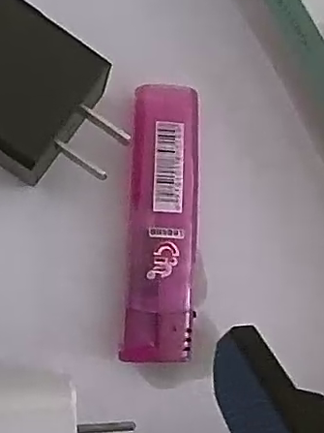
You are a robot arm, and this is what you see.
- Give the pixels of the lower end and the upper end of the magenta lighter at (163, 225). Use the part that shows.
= (157, 365) and (164, 84)
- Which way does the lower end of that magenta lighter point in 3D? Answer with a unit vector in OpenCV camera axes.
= (-0.02, 0.99, -0.15)
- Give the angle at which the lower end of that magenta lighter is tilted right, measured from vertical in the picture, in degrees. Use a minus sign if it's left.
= -2
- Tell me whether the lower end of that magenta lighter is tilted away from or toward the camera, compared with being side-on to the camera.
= toward the camera
